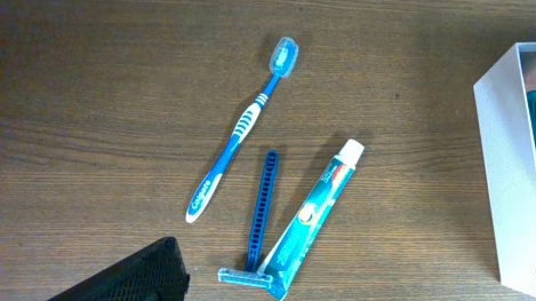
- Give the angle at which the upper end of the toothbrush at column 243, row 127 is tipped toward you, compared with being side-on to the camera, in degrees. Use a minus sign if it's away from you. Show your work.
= Ends: upper column 296, row 42; lower column 186, row 221
Axis, lower to upper (right, down, forward): [0.49, -0.87, 0.09]
Result: -7
